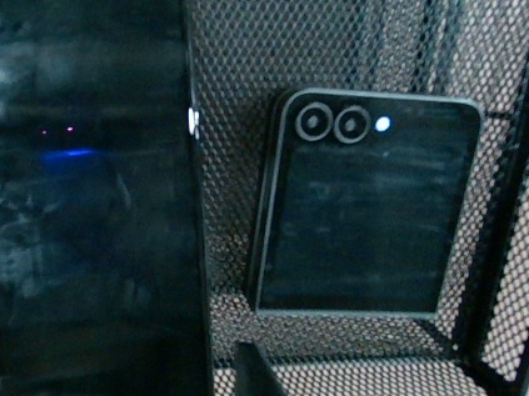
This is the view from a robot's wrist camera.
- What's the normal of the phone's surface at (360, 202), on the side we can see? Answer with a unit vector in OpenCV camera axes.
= x=0.27, y=0.30, z=-0.91
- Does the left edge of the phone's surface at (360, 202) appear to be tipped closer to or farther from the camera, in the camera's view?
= Closer
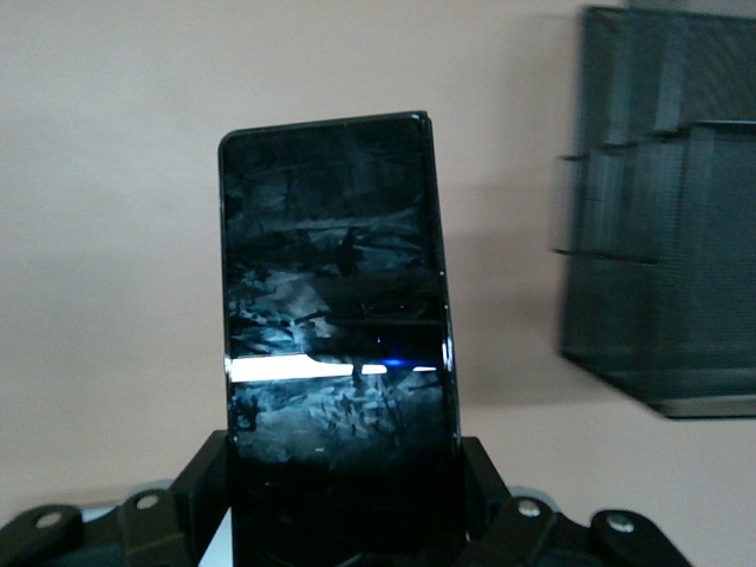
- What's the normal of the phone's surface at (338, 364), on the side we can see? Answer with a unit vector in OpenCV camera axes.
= x=-0.09, y=-0.12, z=-0.99
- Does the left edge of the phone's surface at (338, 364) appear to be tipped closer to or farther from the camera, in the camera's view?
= Farther
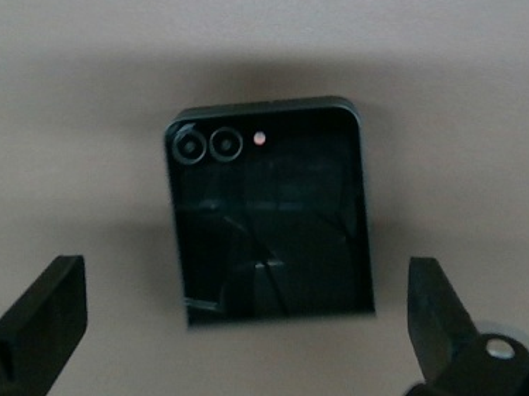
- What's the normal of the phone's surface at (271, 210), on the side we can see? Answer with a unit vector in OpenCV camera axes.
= x=-0.06, y=0.38, z=-0.92
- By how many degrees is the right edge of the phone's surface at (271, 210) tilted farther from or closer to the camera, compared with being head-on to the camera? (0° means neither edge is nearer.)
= 3° closer
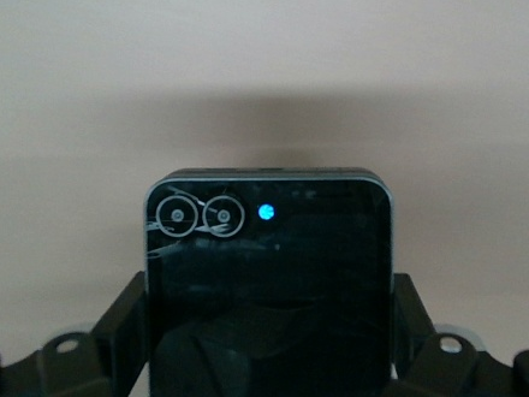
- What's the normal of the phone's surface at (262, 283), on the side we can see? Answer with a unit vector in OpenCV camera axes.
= x=-0.08, y=0.17, z=-0.98
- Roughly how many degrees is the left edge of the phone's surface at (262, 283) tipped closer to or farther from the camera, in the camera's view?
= 5° farther
